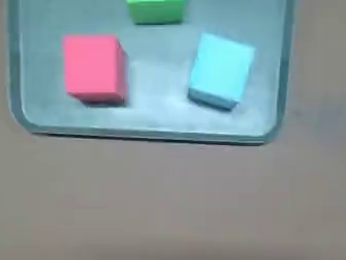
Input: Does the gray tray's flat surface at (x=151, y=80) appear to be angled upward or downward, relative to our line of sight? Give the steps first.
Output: Normal (right, down, forward): (-0.04, -0.10, -0.99)
Result: Up
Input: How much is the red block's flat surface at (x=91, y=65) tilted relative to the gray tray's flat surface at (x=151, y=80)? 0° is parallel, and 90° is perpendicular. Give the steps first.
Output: Normal (right, down, forward): (-0.05, -0.10, -0.99)
Other normal: (-0.04, -0.10, -0.99)
Result: 1°
